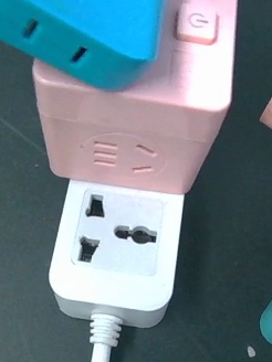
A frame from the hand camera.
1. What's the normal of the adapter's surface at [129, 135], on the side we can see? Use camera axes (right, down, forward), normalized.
x=-0.15, y=0.85, z=-0.50
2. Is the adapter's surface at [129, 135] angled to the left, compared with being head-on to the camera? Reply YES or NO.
YES
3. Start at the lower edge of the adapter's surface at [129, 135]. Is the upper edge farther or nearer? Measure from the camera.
nearer
